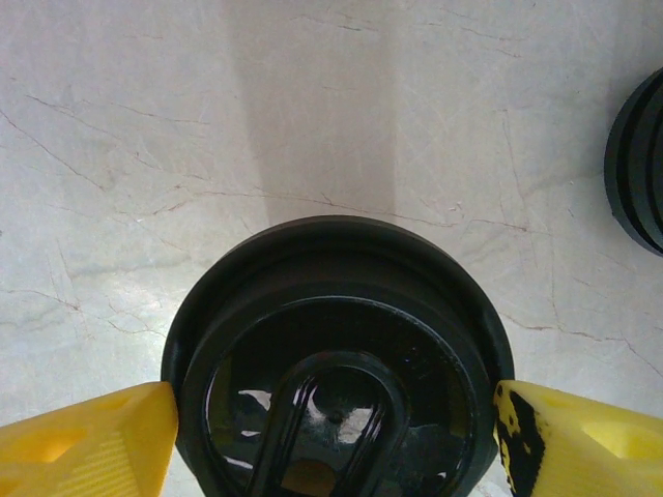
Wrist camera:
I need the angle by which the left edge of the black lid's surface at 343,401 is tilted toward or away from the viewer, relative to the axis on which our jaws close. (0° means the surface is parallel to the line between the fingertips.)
1° away from the viewer
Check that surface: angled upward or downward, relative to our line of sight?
downward
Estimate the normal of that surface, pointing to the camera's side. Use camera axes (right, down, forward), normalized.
(-0.02, 0.25, -0.97)
